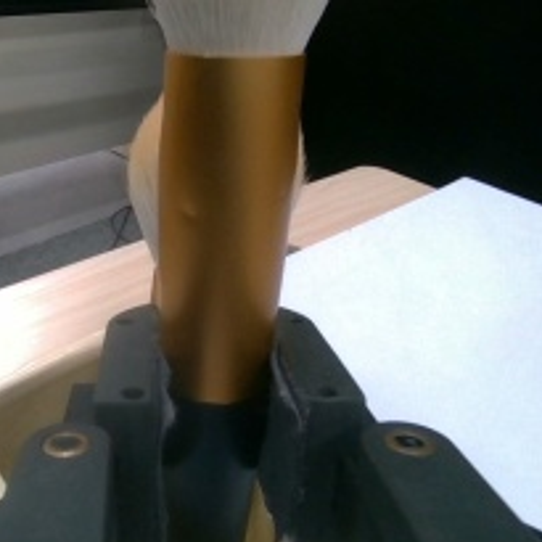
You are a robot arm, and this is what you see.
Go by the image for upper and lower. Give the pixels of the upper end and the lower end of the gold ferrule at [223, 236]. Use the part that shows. [239, 55] and [209, 402]
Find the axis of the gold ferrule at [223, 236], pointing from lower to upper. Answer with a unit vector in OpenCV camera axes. (0.11, -0.96, -0.27)
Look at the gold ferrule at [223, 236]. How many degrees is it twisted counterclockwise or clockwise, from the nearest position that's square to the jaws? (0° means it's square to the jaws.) 2 degrees CW.
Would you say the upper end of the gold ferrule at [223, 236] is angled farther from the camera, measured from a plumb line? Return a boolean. True
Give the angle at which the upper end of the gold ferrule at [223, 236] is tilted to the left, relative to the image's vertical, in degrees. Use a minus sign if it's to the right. -5
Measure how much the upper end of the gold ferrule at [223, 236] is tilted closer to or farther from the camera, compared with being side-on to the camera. 14 degrees closer.
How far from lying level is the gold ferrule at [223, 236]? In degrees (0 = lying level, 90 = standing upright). 77 degrees.
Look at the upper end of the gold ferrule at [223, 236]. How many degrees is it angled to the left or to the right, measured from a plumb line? 0 degrees.
